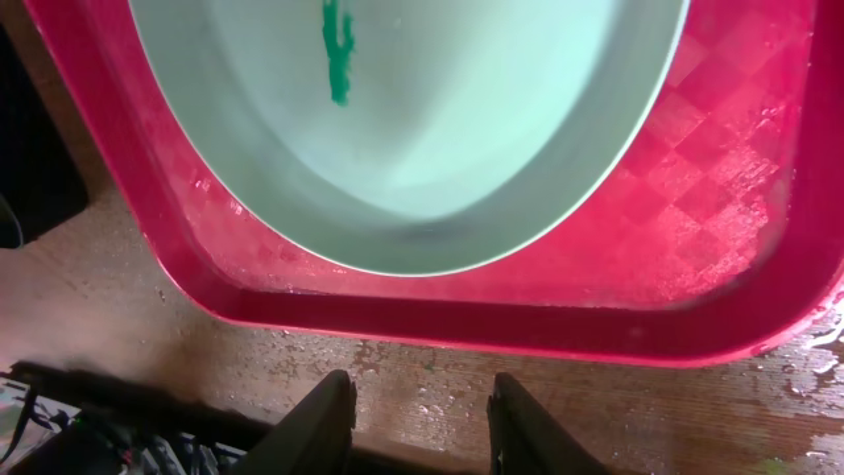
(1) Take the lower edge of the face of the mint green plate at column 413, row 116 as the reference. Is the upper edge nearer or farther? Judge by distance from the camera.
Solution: nearer
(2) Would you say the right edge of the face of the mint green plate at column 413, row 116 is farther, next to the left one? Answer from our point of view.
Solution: nope
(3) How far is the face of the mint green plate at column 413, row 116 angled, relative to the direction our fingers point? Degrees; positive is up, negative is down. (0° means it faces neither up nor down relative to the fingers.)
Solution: -3
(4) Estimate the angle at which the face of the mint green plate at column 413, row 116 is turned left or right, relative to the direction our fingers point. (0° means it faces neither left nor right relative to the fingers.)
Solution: 22° left
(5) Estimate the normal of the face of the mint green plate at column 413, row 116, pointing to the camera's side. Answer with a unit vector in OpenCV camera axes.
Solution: [-0.38, 0.43, -0.82]
